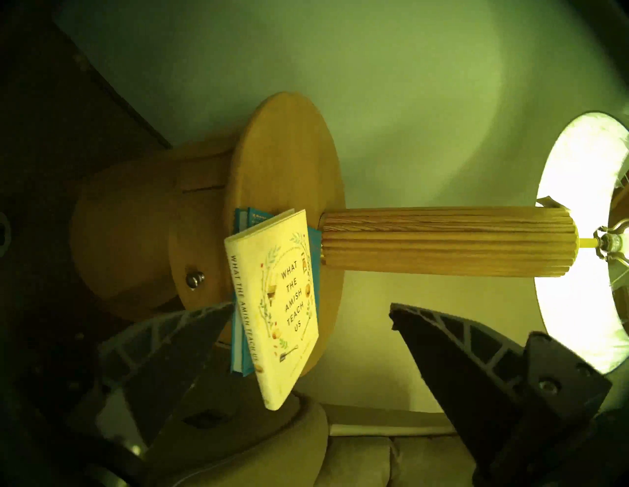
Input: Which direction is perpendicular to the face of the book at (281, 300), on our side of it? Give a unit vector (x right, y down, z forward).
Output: (0.93, 0.02, -0.38)
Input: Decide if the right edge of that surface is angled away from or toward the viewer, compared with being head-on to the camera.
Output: away
